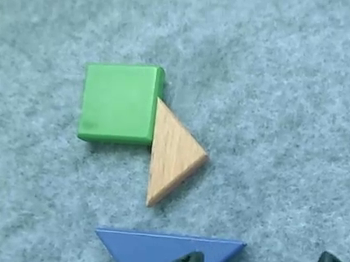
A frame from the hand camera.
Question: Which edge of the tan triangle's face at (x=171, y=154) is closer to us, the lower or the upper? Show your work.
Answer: Normal (right, down, forward): [-0.26, -0.28, -0.93]
Result: lower

